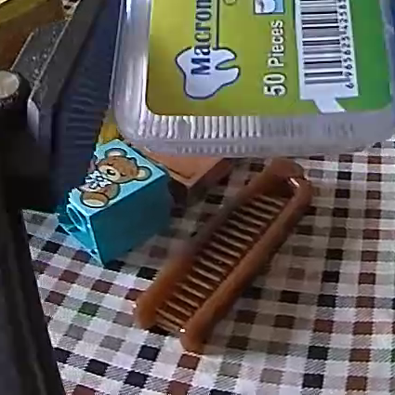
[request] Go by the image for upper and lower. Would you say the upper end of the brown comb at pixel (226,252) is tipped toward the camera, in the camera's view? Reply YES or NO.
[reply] NO
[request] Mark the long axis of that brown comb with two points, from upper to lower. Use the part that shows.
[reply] (299,165) and (147,332)
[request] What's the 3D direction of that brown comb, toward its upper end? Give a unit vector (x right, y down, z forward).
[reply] [0.58, -0.61, 0.54]
